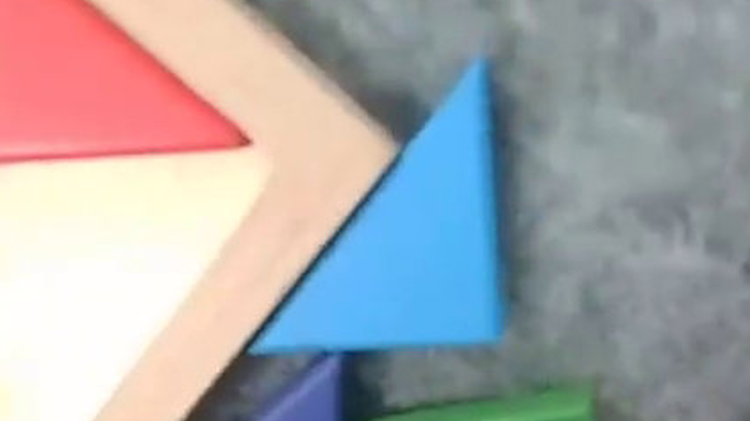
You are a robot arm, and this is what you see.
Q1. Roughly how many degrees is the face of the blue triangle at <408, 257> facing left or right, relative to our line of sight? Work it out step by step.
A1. Normal (right, down, forward): (-0.14, 0.18, -0.97)
Result: left by 6 deg

